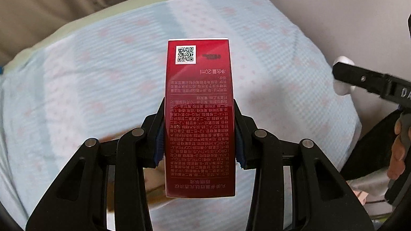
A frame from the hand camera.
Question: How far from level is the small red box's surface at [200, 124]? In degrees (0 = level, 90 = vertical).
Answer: 15°

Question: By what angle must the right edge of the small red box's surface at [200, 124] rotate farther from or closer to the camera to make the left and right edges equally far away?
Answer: turn it 2° farther from the camera

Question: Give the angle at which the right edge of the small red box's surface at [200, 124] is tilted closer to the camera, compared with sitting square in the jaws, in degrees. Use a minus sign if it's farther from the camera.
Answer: 3

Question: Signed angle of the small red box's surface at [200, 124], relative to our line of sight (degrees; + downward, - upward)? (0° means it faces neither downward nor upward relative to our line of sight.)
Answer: 3

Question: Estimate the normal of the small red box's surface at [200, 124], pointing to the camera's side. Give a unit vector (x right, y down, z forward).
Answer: (0.00, 0.00, -1.00)

